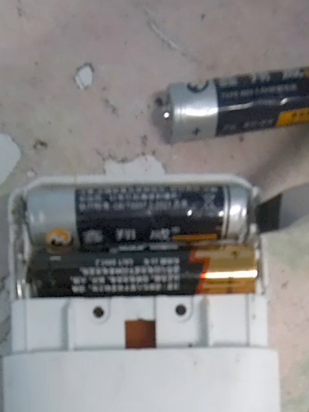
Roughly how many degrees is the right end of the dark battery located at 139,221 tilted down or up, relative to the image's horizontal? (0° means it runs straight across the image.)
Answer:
5 degrees up
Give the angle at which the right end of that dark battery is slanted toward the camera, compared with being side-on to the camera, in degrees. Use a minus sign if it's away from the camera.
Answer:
-2
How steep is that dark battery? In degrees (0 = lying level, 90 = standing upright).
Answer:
0 degrees
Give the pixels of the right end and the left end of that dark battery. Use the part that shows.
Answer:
251,211 and 27,231
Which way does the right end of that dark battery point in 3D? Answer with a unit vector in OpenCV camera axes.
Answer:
(0.99, -0.07, 0.07)
